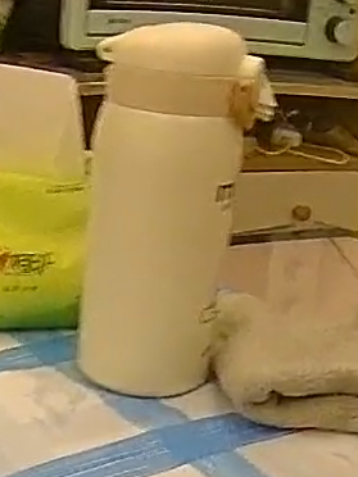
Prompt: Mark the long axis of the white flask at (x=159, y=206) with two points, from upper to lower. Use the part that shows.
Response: (x=186, y=20) and (x=134, y=395)

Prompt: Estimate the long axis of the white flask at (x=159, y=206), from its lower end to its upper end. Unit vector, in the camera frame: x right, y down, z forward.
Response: x=0.13, y=-0.95, z=-0.29

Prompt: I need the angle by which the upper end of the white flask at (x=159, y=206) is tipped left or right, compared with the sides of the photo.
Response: right by 8 degrees

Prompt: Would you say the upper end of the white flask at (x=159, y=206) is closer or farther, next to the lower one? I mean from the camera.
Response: closer

